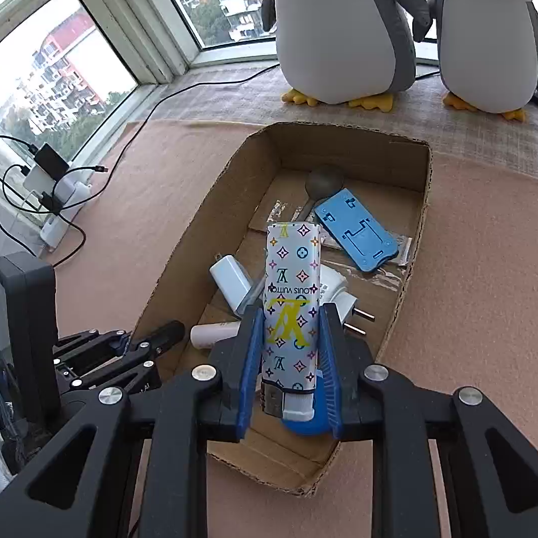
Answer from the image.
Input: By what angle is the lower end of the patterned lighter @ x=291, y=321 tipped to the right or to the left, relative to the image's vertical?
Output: 4° left
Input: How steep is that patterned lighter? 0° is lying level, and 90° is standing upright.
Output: 18°
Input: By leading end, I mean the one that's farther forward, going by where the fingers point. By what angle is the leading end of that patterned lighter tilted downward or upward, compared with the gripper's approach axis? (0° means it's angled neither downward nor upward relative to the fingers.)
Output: 64° up
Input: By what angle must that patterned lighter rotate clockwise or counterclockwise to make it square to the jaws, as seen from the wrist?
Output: turn it 5° CCW
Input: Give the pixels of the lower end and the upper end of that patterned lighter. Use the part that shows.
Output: x=284, y=420 and x=299, y=221
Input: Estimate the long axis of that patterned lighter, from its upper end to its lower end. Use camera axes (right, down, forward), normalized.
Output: (-0.08, 0.99, -0.08)
